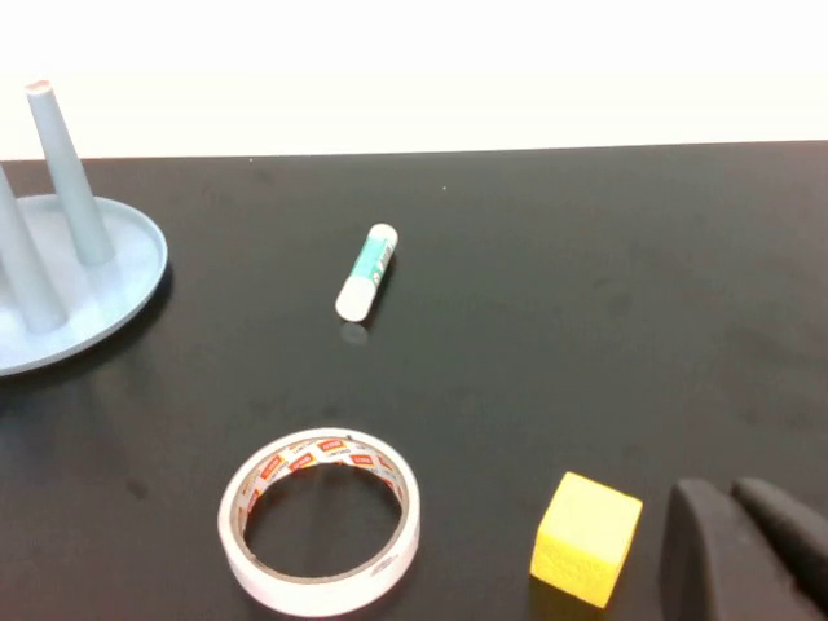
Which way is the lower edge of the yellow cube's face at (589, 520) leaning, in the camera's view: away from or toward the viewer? toward the viewer
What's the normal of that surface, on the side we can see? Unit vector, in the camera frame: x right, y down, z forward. [0.00, -0.75, -0.66]
